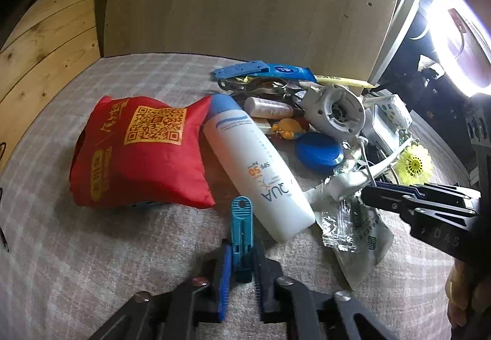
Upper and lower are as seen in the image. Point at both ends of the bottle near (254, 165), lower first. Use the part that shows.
(298, 233) and (208, 98)

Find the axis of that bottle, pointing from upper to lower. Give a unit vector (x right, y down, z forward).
[0.50, 0.79, -0.34]

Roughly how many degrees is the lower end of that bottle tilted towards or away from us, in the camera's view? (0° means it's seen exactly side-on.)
Towards us by 24°

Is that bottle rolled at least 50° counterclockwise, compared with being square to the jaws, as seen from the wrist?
No

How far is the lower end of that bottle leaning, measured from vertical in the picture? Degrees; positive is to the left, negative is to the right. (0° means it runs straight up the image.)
-34

